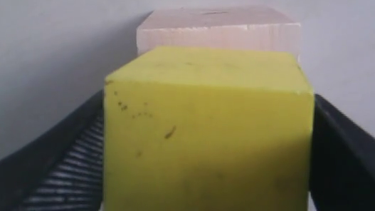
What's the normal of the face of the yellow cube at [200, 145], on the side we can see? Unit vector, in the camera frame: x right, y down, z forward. x=-0.13, y=0.24, z=-0.96
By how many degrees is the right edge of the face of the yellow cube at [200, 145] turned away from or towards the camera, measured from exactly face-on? 5° towards the camera
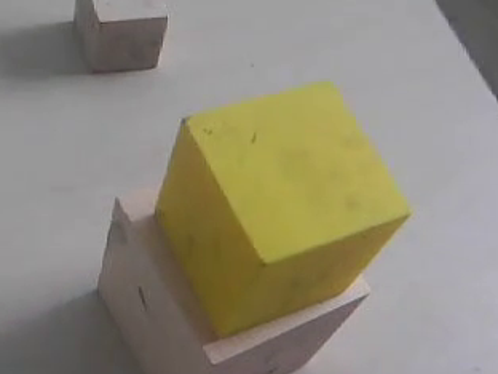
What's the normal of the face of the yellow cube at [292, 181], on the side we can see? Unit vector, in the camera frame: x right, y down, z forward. x=0.28, y=-0.55, z=-0.78
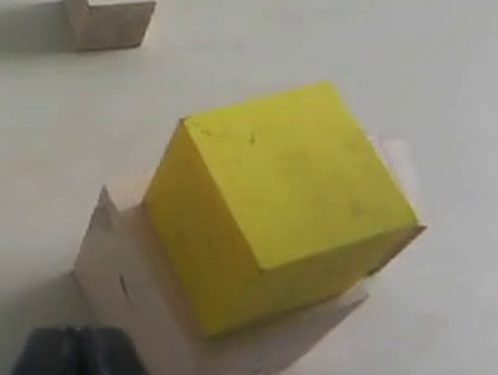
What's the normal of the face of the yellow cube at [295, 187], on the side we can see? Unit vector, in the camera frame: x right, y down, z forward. x=0.34, y=-0.50, z=-0.80
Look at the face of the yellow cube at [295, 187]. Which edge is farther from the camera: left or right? The right edge
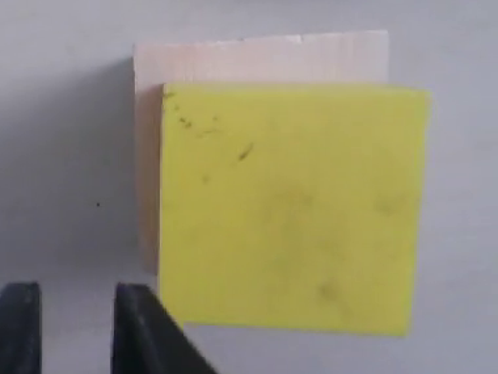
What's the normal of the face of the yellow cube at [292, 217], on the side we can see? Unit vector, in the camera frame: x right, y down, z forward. x=0.12, y=0.22, z=-0.97
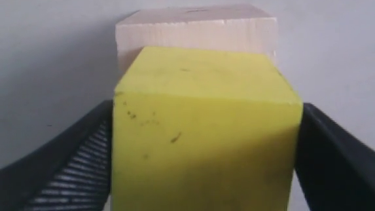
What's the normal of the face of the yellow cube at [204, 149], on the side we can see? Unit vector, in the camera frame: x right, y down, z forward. x=-0.03, y=0.36, z=-0.93
